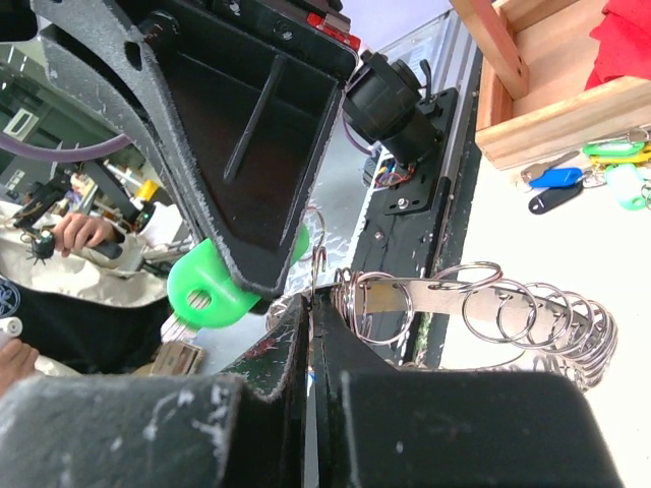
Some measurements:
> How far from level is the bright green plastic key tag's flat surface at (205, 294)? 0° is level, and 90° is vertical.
66 degrees.
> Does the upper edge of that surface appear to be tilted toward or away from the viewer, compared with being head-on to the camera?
Away from the viewer.
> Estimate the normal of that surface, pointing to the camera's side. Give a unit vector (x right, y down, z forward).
(0.38, -0.47, -0.80)
